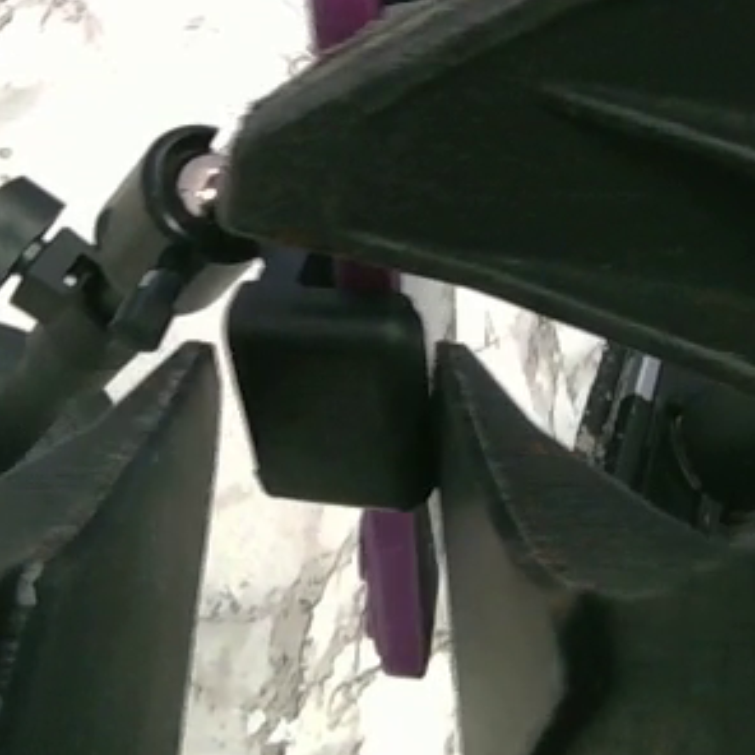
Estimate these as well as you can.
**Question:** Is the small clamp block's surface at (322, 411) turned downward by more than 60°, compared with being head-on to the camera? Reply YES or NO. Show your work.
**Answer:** Normal (right, down, forward): x=-0.14, y=0.65, z=-0.74
Result: NO

